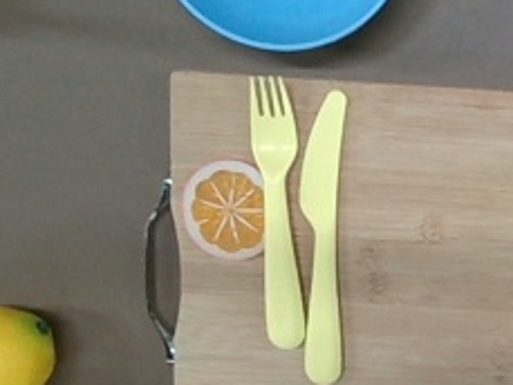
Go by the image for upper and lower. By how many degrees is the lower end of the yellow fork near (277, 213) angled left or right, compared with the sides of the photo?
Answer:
right by 3 deg
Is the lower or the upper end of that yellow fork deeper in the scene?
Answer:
lower
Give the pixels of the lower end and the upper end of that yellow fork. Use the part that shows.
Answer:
(285, 348) and (270, 77)
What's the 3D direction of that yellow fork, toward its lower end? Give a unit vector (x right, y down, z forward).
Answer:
[0.05, 0.99, 0.12]
